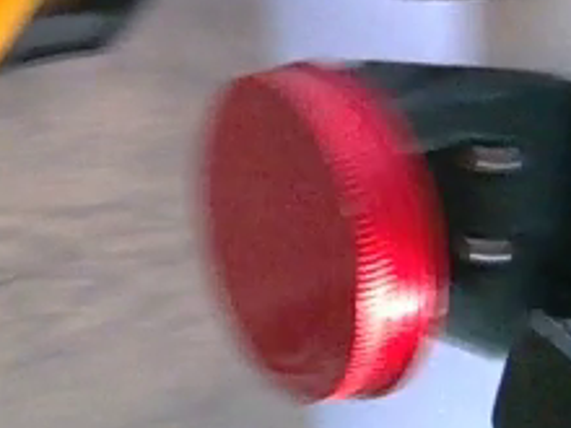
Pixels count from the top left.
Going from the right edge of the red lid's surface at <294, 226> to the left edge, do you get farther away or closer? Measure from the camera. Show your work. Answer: Normal (right, down, forward): x=-0.82, y=0.08, z=-0.56
Result: farther away
